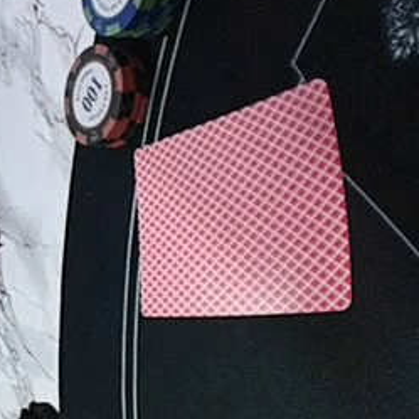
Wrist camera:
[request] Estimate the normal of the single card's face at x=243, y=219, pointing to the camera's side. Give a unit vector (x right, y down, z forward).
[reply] (-0.66, -0.03, -0.75)
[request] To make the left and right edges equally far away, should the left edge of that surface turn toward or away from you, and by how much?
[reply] Turn it 38° toward me.
